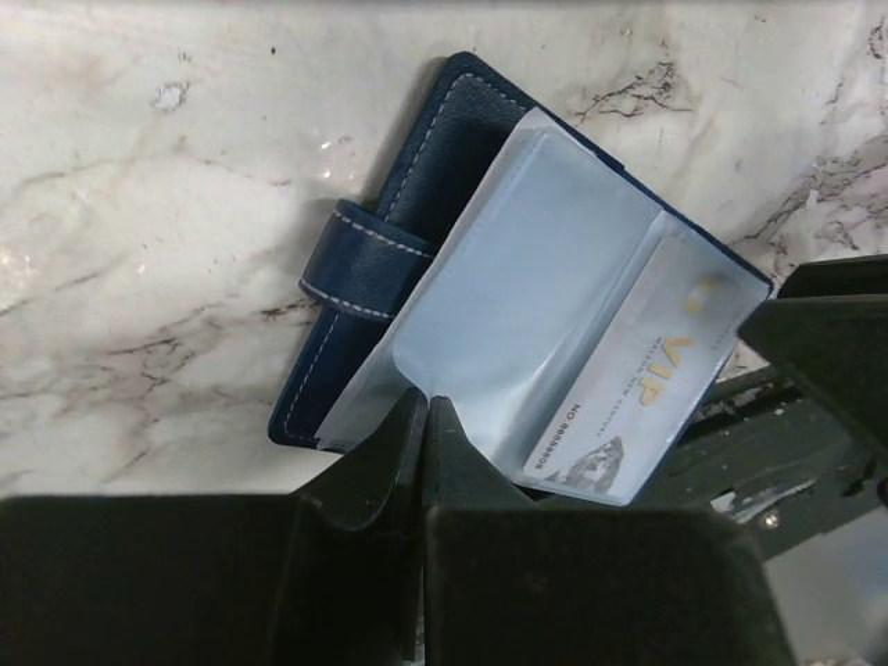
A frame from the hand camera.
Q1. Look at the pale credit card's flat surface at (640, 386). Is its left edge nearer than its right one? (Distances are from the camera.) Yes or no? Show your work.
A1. Normal (right, down, forward): (0.41, 0.41, -0.81)
Result: yes

